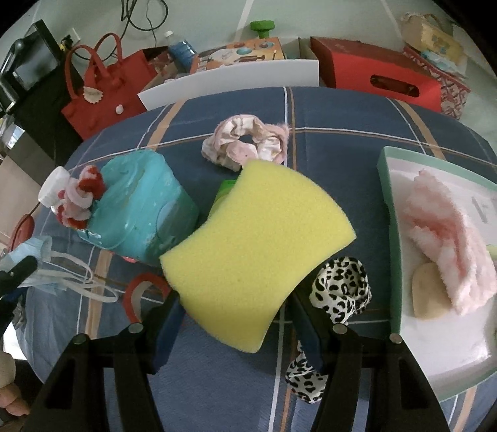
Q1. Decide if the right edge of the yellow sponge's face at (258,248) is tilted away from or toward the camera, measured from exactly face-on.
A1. toward the camera

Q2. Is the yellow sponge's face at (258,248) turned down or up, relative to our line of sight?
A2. up

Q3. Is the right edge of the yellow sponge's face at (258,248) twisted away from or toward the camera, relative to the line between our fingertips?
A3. toward the camera

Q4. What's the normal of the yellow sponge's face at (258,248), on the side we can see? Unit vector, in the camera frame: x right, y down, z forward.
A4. (-0.20, -0.36, -0.91)

